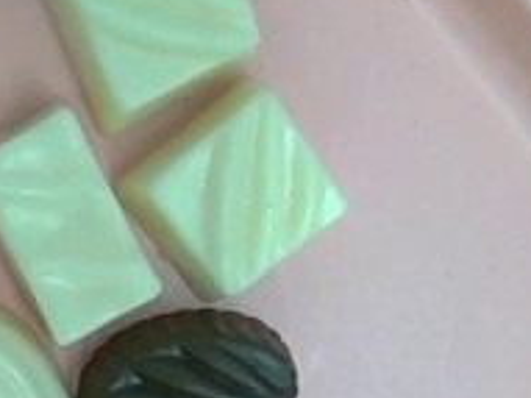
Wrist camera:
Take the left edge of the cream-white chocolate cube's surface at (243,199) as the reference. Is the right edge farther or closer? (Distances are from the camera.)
Farther.
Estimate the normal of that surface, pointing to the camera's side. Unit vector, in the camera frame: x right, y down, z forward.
x=0.23, y=0.04, z=-0.97
